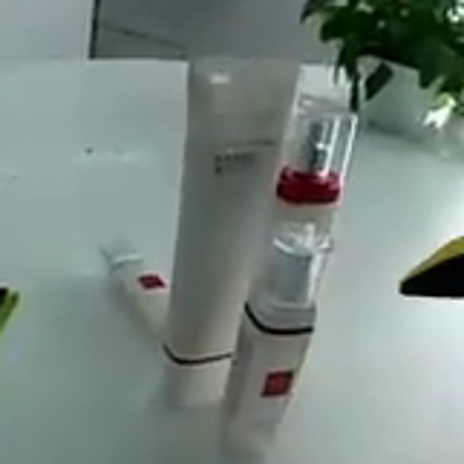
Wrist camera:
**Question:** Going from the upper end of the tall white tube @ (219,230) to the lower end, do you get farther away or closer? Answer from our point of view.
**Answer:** Farther away.

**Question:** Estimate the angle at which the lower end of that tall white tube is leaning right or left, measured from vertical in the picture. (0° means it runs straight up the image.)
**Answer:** 10 degrees left.

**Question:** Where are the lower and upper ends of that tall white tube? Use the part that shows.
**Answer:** (186,406) and (247,54)

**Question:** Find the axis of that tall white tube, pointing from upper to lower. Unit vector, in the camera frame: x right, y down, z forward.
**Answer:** [-0.17, 0.91, 0.38]

